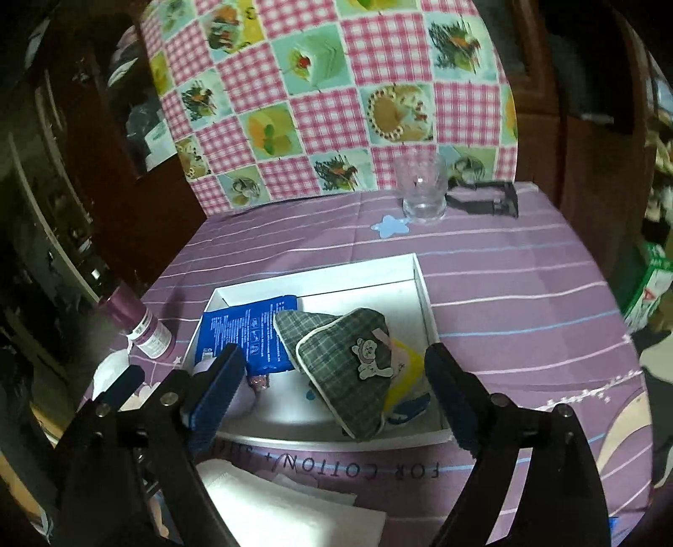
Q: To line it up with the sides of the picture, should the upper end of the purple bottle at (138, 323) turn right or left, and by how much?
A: turn it 39 degrees right
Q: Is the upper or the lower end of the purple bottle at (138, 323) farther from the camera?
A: the lower end
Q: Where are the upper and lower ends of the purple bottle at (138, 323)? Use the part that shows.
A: (112, 288) and (167, 356)
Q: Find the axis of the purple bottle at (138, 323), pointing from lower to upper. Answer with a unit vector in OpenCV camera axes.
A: [-0.27, -0.79, -0.55]
